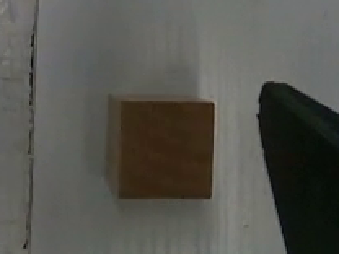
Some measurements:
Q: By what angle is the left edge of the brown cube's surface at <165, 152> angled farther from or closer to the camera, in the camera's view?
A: Closer to the camera by 9°
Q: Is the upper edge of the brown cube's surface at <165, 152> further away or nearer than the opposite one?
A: Nearer
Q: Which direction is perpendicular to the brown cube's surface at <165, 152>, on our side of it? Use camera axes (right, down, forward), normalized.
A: (0.16, 0.12, -0.98)
